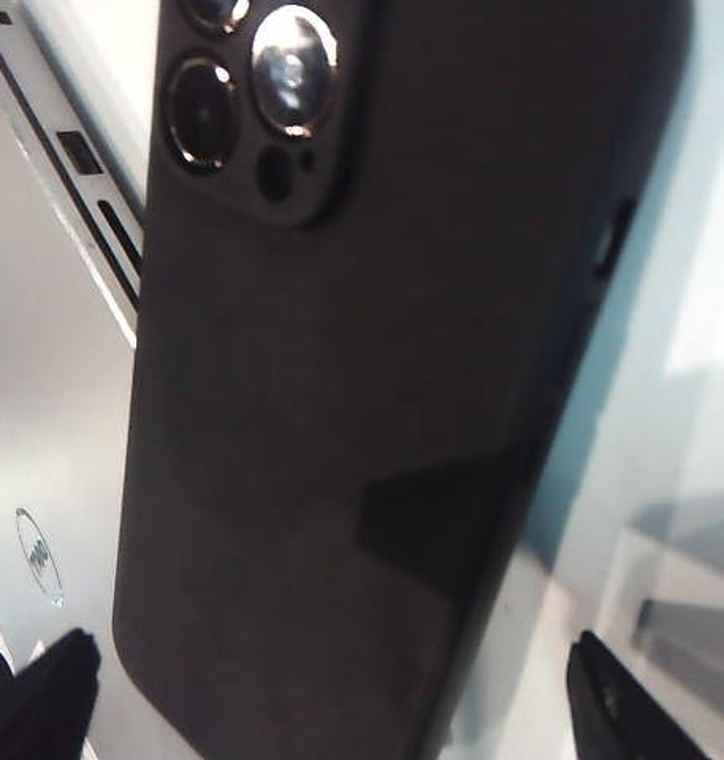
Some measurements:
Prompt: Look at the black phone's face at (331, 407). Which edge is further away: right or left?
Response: Left

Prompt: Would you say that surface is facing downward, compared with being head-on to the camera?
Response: Yes

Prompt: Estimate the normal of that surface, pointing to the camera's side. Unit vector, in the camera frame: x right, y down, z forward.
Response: (-0.62, 0.22, -0.75)

